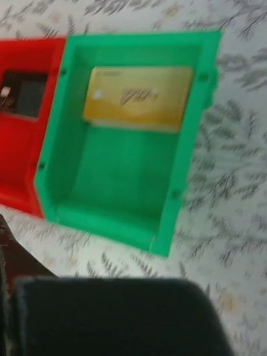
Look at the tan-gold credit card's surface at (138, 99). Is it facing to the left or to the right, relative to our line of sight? left
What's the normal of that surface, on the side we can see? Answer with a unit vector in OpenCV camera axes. [-0.18, -0.04, -0.98]
